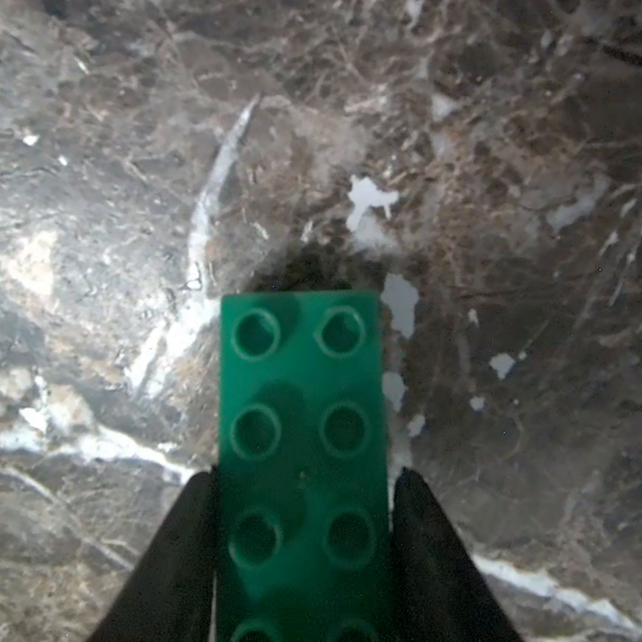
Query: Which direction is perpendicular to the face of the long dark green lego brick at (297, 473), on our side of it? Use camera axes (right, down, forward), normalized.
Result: (0.05, -0.11, -0.99)
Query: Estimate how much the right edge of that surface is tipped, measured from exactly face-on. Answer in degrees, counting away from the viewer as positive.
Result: 1
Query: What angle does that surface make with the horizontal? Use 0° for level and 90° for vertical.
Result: 27 degrees
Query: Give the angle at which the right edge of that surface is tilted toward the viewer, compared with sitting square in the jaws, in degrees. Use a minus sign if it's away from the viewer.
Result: -1
